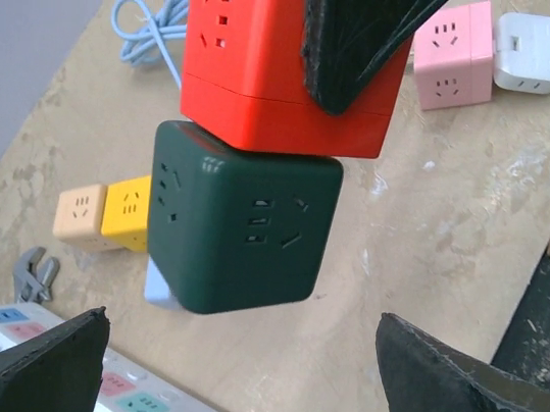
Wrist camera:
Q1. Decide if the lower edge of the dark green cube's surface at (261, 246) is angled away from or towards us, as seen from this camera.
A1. away from us

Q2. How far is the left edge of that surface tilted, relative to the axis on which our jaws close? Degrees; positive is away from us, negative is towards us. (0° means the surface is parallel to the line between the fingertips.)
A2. -24

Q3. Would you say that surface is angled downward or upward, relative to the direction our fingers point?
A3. upward

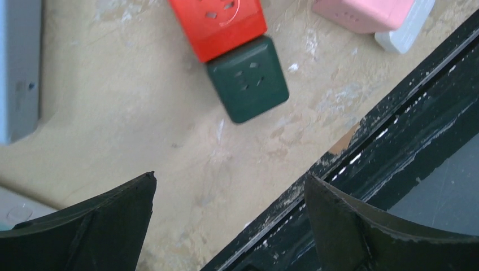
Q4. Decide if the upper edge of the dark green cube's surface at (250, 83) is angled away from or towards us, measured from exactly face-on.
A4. towards us

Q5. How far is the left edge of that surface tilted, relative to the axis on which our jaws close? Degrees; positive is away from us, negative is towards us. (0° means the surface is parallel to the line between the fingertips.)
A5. -14

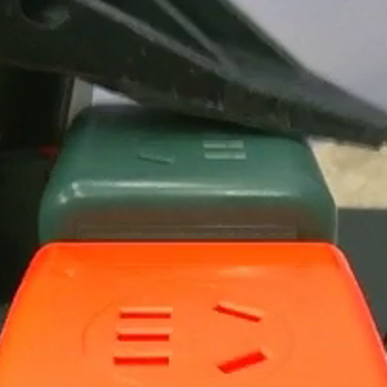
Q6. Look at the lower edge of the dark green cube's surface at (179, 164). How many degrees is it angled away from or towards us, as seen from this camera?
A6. towards us by 66°

